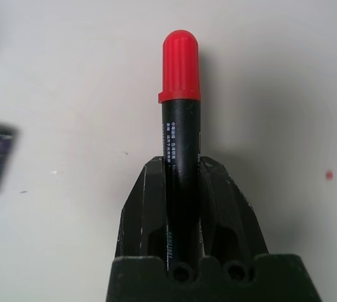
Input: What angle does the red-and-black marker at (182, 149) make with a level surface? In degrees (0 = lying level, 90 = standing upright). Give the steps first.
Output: Ends: lower (185, 267); upper (178, 30)
Axis, upper to lower (right, down, forward): x=0.03, y=1.00, z=0.03
Up: x=0.03, y=-0.01, z=-1.00
Result: 3 degrees.
